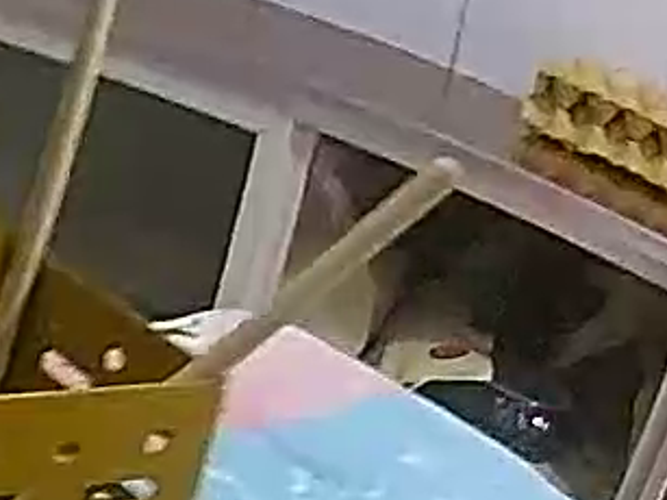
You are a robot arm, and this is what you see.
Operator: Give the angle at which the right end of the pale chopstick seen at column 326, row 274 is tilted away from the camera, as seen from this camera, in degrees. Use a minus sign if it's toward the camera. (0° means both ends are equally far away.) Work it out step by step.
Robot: Ends: right column 454, row 165; left column 193, row 380
Axis, left to right (right, down, forward): x=0.79, y=-0.61, z=-0.10
Result: -7
